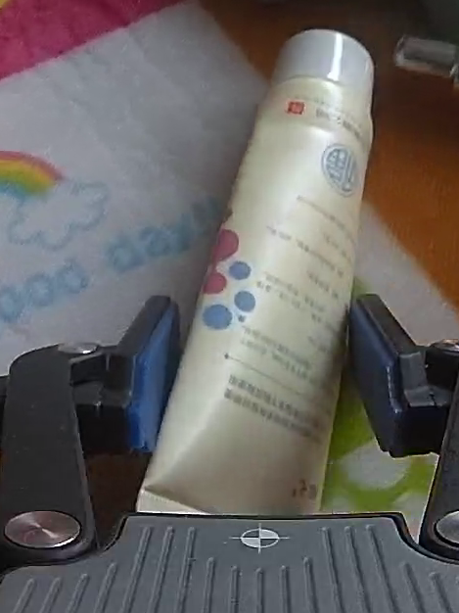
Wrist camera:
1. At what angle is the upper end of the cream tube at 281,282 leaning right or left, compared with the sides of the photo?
11° right
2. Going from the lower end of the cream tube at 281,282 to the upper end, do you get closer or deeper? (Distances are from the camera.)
deeper
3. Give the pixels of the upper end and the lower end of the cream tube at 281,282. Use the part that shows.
328,30 and 230,531
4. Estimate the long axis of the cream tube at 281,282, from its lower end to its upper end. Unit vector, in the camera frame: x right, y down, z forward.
[0.20, -0.86, 0.47]
